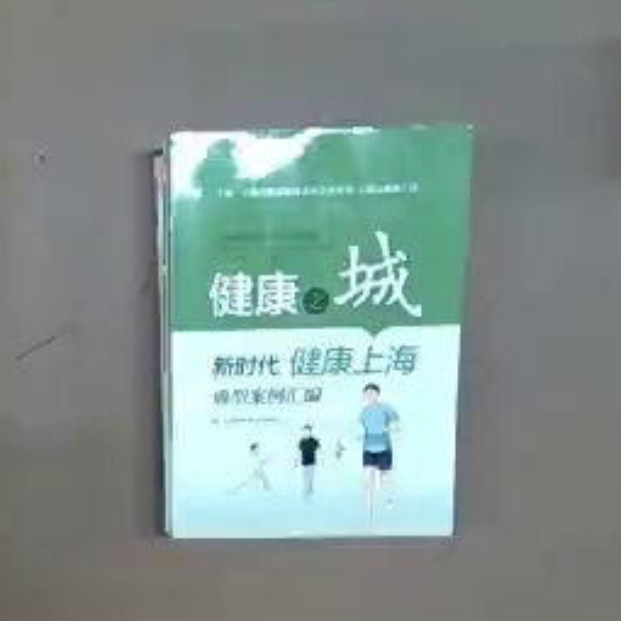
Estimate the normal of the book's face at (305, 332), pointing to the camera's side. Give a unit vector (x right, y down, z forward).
[0.22, 0.03, -0.98]
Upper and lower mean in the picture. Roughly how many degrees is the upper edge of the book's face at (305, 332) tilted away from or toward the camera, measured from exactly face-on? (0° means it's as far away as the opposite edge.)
toward the camera by 3 degrees
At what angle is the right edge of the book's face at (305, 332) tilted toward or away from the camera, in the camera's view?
away from the camera by 12 degrees
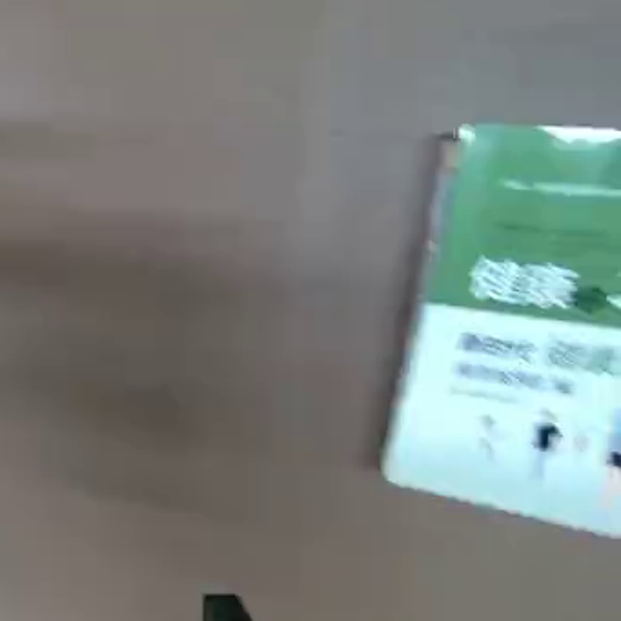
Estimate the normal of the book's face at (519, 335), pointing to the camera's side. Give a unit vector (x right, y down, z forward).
[-0.08, 0.14, -0.99]
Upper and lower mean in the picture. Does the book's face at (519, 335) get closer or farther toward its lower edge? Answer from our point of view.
farther
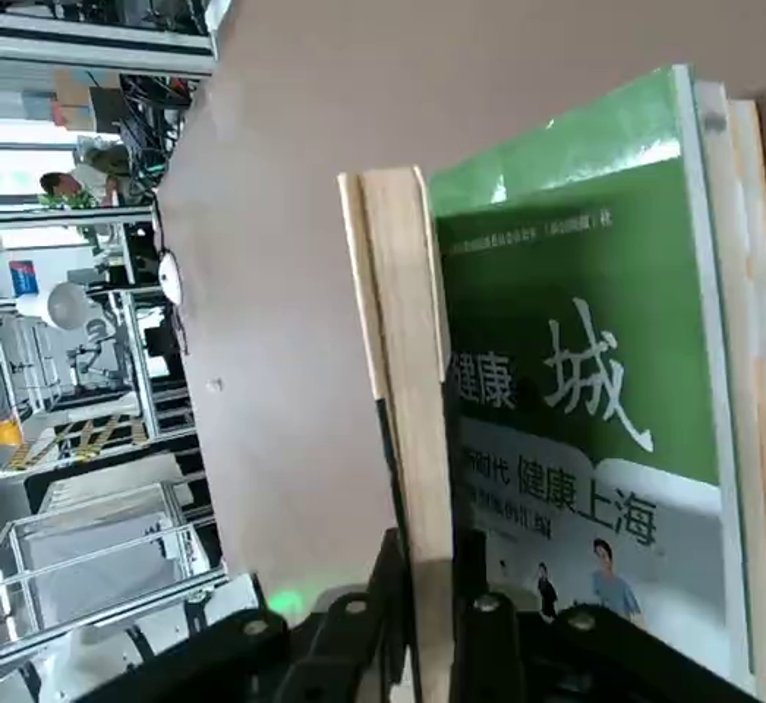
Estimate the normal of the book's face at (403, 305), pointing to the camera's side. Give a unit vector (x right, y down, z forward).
[0.04, 0.22, -0.98]
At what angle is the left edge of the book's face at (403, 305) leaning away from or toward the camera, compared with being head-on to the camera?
toward the camera by 4 degrees
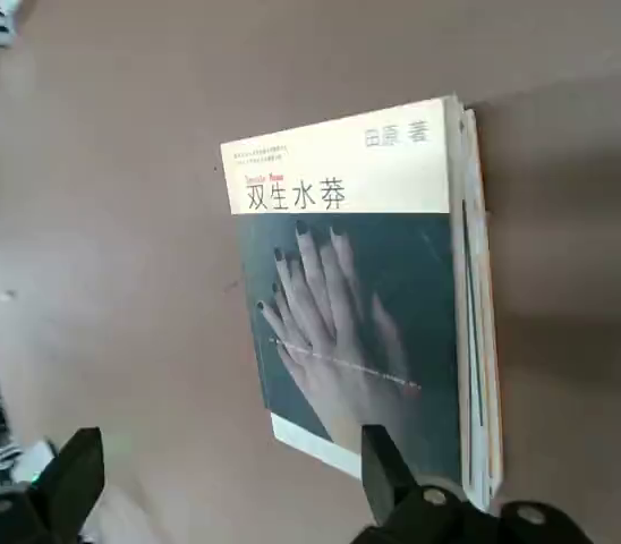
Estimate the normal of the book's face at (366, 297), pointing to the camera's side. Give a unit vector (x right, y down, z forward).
[-0.67, 0.27, -0.69]
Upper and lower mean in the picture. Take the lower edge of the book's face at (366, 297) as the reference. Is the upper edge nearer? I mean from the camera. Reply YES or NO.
YES
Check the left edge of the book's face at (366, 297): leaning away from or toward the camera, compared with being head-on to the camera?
away from the camera
